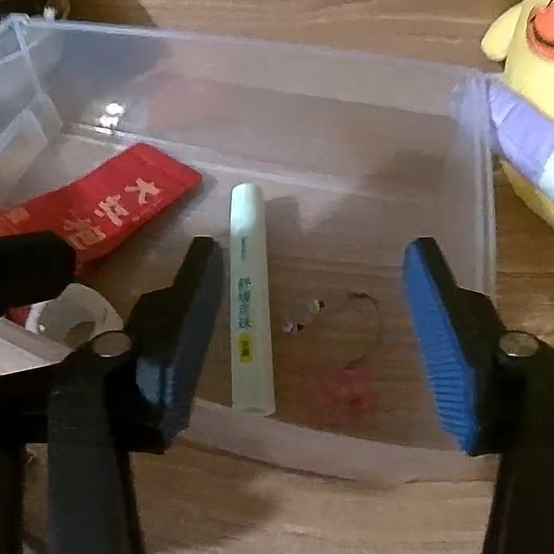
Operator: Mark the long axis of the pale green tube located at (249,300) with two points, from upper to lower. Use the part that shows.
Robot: (246,183) and (254,416)
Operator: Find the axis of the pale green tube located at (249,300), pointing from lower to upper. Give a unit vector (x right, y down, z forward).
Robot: [-0.05, -0.87, 0.50]
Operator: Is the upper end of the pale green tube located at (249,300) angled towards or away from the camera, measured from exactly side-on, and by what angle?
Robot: 29° away
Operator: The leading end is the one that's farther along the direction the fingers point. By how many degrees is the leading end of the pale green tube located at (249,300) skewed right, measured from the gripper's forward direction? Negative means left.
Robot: -6
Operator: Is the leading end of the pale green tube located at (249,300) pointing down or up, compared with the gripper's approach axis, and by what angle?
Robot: 29° up
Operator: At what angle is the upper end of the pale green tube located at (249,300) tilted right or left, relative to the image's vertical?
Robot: 2° left
